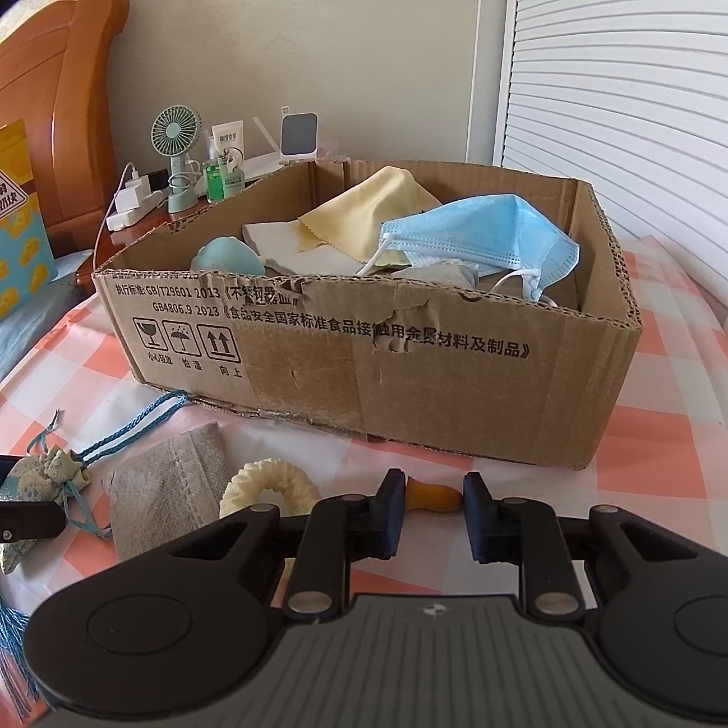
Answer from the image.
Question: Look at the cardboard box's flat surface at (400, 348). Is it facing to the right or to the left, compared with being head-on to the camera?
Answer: to the left

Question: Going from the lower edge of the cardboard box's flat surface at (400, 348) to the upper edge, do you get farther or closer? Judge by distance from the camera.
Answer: closer

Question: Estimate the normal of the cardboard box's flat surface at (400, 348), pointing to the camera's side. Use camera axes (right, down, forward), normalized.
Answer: x=-0.34, y=0.60, z=-0.72

